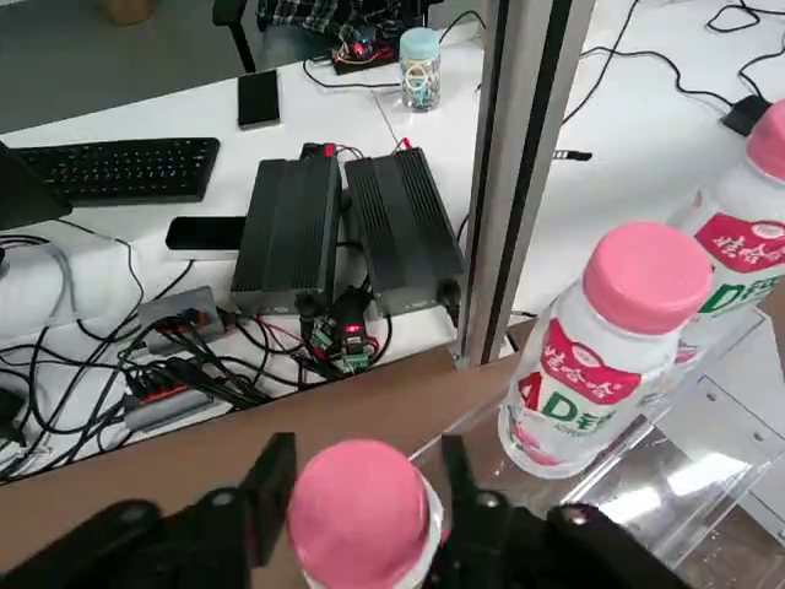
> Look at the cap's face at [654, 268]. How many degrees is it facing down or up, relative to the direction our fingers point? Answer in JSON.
{"direction": "up", "degrees": 36}
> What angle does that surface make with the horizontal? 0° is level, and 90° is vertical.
4 degrees
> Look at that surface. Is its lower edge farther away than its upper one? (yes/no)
no
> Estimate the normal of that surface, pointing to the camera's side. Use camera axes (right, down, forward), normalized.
(-0.07, -0.50, -0.86)
